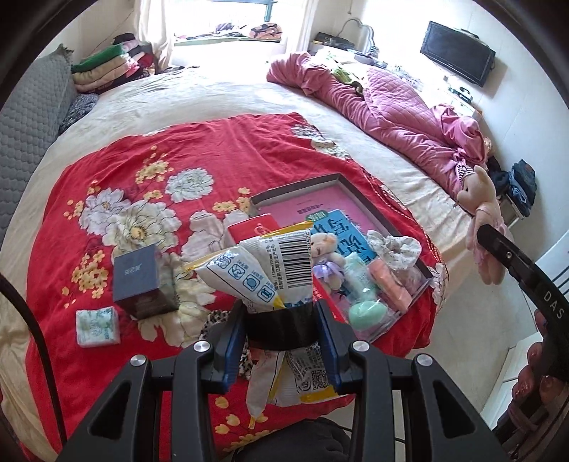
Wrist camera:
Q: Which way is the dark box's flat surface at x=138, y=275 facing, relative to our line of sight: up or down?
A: Up
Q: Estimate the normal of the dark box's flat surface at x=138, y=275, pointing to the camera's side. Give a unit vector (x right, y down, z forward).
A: (0.06, -0.63, -0.77)
